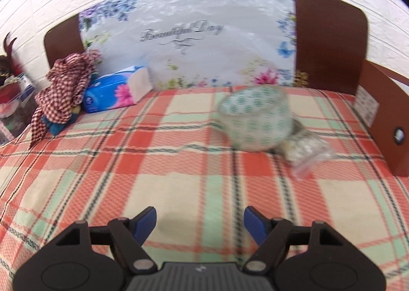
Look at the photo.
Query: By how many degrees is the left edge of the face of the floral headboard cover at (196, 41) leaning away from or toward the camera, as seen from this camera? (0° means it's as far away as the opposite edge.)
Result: Away from the camera by 6°.
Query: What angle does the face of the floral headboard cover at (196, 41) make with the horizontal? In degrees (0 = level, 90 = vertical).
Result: 87°.
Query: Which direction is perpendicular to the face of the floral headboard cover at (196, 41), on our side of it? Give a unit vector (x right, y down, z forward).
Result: x=-0.08, y=0.59, z=-0.81
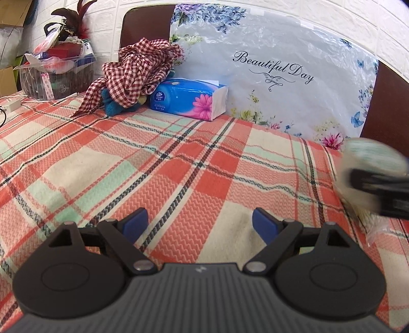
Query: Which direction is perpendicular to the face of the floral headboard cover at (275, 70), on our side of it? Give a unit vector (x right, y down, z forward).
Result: x=-0.31, y=0.46, z=-0.83
